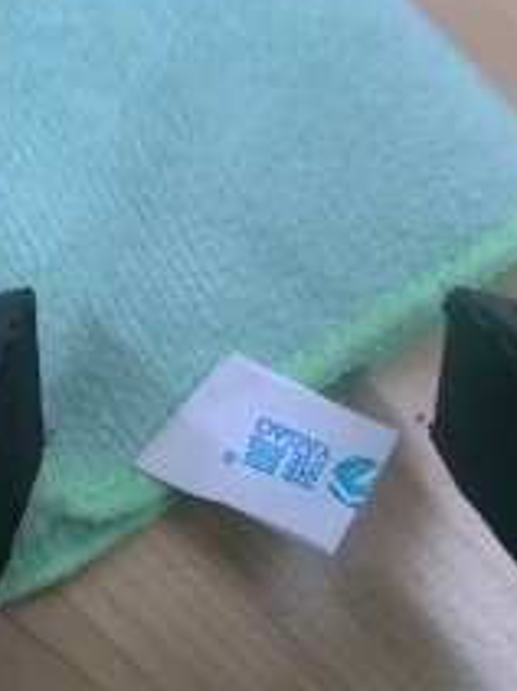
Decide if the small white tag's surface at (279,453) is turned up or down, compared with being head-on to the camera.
up
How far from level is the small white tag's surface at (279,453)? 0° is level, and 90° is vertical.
2 degrees
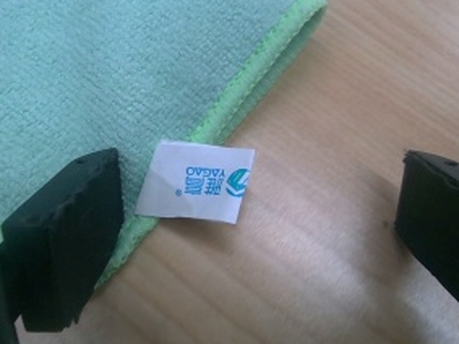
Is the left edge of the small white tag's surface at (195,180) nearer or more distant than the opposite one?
more distant
